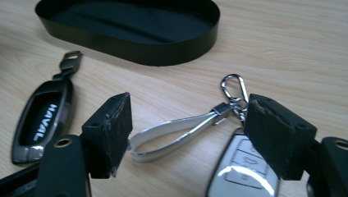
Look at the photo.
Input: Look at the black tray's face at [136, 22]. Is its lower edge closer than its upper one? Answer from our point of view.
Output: Yep.
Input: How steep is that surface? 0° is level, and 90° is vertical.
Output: 1°.
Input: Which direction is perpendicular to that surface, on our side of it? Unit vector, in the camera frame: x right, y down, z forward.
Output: x=-0.04, y=-0.64, z=-0.76
